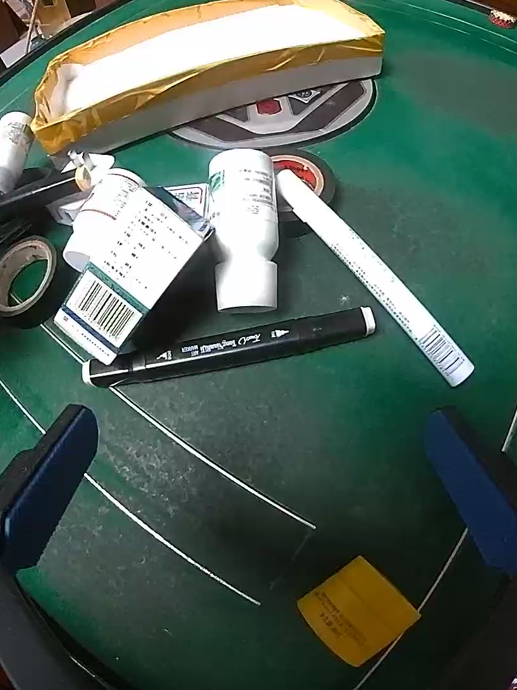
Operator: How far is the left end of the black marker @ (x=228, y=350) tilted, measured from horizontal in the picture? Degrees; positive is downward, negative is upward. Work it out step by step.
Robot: Ends: left (x=82, y=379); right (x=373, y=316)
Result: 12
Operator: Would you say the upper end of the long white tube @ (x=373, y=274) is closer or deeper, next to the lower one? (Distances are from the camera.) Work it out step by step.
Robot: Ends: upper (x=276, y=174); lower (x=464, y=380)
Axis, lower to upper (right, down, forward): [-0.59, -0.77, 0.24]
Result: Deeper
